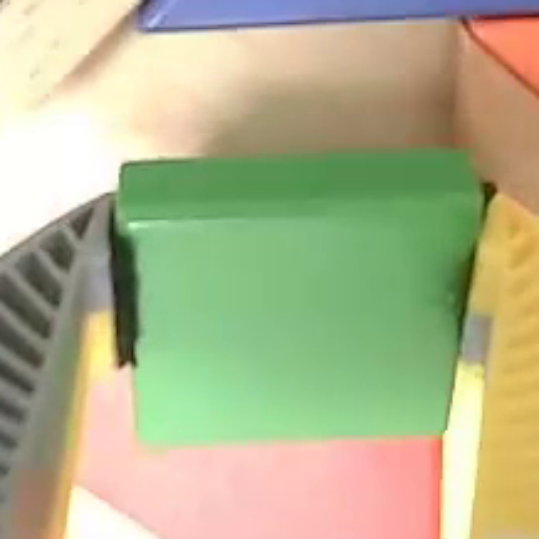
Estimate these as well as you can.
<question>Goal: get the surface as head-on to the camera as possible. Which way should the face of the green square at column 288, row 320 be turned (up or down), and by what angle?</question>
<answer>turn it up by 41 deg</answer>
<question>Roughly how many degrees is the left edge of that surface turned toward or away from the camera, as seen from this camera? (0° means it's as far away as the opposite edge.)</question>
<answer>toward the camera by 6 deg</answer>
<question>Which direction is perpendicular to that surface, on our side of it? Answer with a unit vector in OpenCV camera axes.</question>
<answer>x=0.07, y=0.62, z=-0.78</answer>
